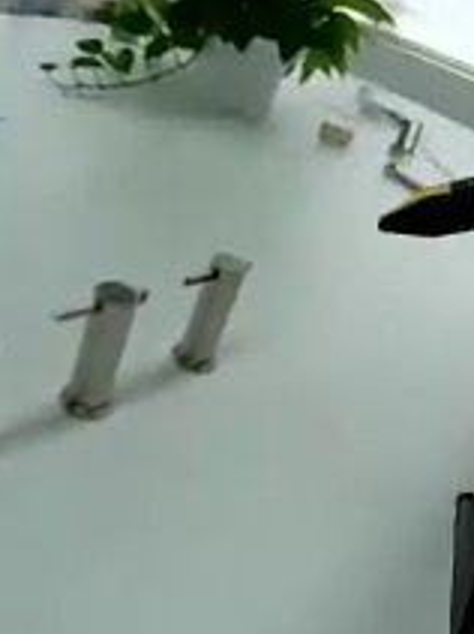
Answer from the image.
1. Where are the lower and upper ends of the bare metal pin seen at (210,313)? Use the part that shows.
(189,370) and (231,255)
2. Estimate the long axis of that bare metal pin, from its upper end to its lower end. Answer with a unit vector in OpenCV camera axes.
[-0.33, 0.84, 0.43]
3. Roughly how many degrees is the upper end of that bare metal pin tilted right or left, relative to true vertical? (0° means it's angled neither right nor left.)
0 deg.
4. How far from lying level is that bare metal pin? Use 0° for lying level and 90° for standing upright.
87 deg.
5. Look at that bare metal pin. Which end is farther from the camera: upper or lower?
Lower.
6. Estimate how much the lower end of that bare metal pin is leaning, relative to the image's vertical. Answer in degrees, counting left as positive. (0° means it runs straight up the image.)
20
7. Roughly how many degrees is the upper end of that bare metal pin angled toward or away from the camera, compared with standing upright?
3 deg away.
